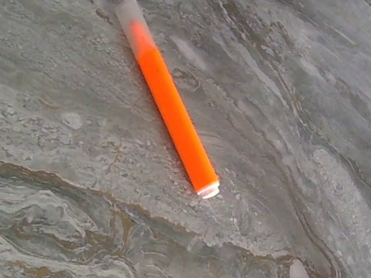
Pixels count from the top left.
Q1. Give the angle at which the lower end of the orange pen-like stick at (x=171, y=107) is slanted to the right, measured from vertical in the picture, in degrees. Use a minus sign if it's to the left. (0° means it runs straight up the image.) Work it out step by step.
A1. Ends: lower (x=211, y=196); upper (x=123, y=1)
Result: 24

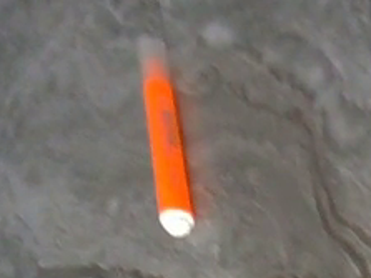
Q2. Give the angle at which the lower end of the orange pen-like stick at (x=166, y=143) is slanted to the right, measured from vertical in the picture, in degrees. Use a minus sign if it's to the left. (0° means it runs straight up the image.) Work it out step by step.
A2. Ends: lower (x=179, y=237); upper (x=151, y=39)
Result: 8

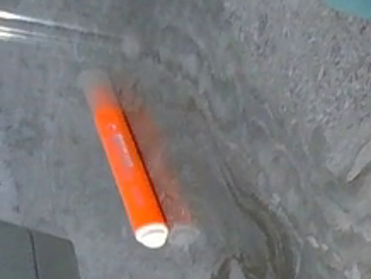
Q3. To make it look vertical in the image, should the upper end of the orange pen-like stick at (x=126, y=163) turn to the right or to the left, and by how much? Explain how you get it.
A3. Ends: upper (x=92, y=71); lower (x=157, y=247)
Result: turn it 20 degrees right

